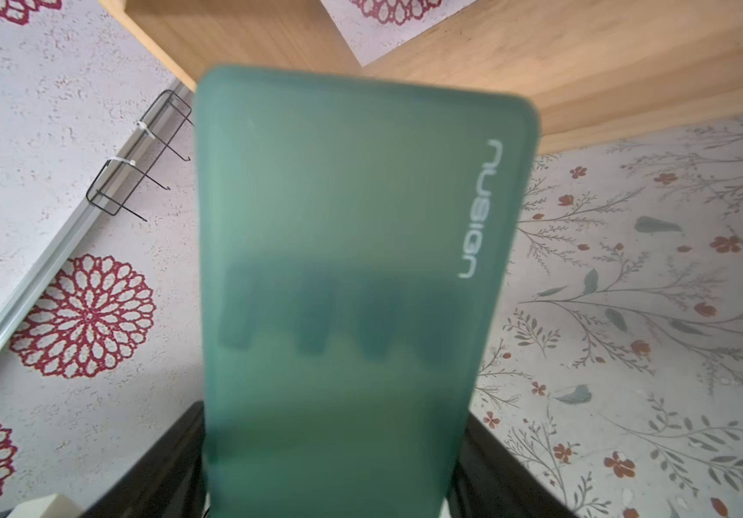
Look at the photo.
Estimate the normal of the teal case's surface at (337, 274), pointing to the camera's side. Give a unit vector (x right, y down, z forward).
(0.15, 0.27, -0.95)
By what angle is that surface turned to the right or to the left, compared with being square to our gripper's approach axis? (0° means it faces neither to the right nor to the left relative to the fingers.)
0 degrees.
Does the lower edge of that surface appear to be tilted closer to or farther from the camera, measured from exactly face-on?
Farther from the camera.
